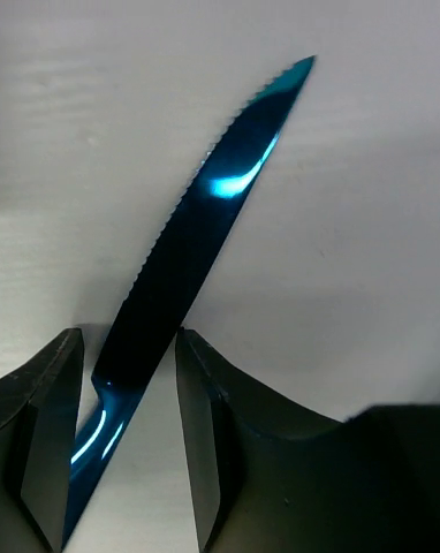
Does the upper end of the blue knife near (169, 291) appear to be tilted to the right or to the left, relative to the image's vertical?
To the right.

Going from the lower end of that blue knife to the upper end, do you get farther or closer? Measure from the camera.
Closer.

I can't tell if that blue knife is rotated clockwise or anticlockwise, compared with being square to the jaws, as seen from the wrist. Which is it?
Clockwise.

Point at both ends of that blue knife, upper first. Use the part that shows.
(289, 47) and (49, 532)

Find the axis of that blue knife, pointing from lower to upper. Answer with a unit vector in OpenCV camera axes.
x=0.45, y=-0.88, z=-0.16

